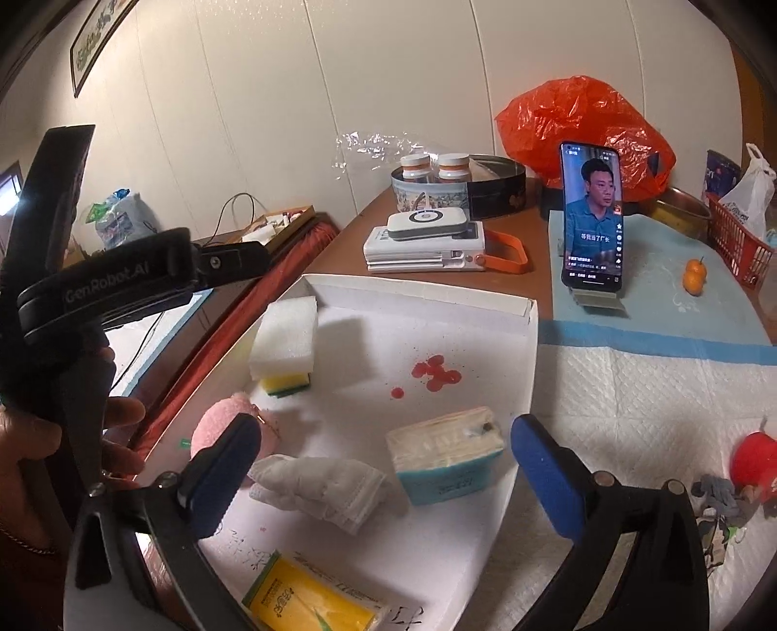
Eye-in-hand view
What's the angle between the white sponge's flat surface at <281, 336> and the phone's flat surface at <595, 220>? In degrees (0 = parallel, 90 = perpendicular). 63 degrees
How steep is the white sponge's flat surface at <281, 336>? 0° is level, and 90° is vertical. 2 degrees
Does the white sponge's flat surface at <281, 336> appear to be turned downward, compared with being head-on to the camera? no
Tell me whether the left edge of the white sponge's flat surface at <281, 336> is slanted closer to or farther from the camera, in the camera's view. farther
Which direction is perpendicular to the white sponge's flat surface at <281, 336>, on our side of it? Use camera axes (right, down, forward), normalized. (-0.19, -0.76, -0.62)
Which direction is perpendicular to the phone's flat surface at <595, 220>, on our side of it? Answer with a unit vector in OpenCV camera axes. (-0.36, 0.23, -0.90)
